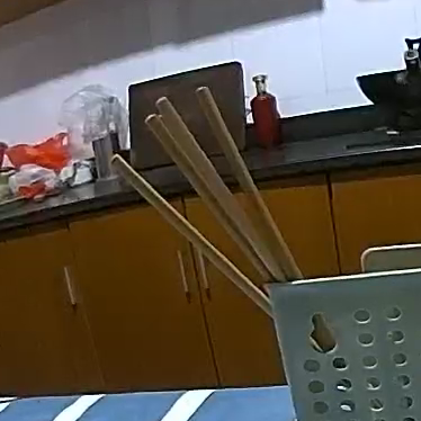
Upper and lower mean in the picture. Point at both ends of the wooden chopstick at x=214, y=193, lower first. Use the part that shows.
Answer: x=277, y=282 and x=154, y=102
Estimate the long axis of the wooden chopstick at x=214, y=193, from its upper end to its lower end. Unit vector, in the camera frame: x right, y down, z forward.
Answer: (0.57, 0.80, 0.20)
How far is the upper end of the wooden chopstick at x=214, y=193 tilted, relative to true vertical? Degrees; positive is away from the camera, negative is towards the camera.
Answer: -6
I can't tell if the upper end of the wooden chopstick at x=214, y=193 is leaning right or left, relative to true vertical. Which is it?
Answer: left
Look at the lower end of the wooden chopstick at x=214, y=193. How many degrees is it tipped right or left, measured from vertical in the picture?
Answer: 34° right
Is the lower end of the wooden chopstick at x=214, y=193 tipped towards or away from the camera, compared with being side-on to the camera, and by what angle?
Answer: 11° away
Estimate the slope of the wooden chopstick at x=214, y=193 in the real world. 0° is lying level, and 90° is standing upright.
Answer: 64°
